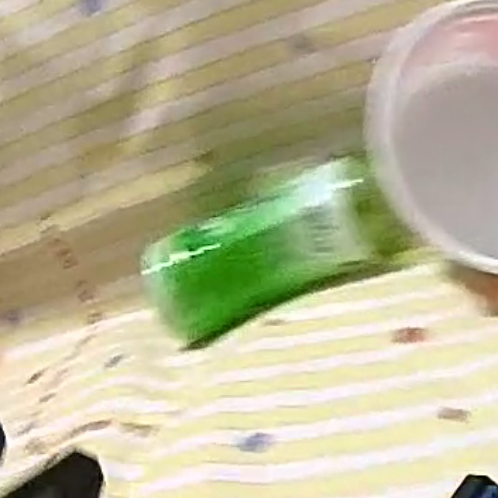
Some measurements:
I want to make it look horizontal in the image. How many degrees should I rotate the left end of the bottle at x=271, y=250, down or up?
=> turn it up by 25°
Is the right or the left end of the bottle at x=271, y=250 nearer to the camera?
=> right
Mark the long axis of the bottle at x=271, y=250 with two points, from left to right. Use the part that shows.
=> x=152, y=307 and x=394, y=196
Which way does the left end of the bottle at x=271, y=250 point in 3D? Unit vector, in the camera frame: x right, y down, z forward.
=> (-0.85, 0.36, 0.38)
